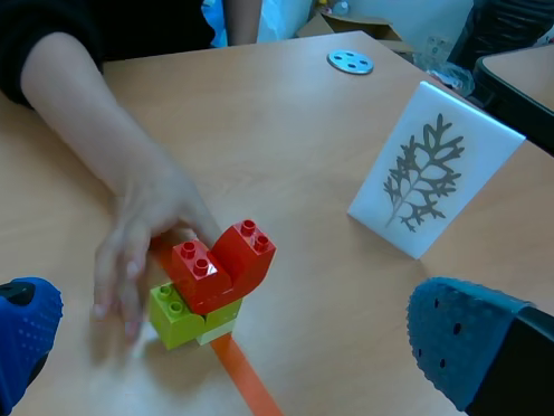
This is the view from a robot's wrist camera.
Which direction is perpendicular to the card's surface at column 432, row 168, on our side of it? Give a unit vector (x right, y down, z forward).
x=-0.58, y=0.40, z=-0.71
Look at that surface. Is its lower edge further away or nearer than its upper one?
further away
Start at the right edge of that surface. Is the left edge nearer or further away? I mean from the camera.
further away
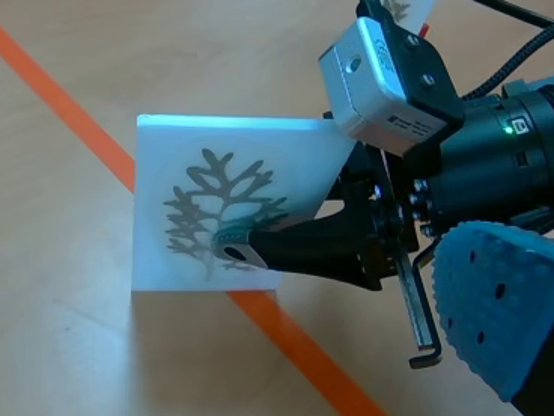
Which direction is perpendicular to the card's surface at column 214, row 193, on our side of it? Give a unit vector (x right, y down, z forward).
x=0.12, y=0.82, z=-0.56
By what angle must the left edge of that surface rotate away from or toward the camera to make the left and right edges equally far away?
turn it 6° away from the camera
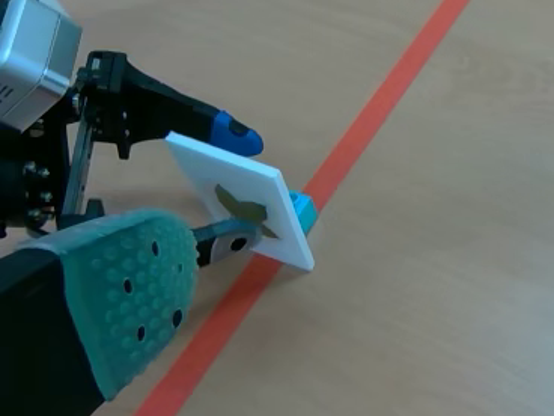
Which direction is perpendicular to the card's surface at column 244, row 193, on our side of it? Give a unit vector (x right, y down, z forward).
x=-0.51, y=0.74, z=-0.44
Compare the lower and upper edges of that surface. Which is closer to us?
the upper edge
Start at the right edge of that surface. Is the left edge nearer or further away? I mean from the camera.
further away
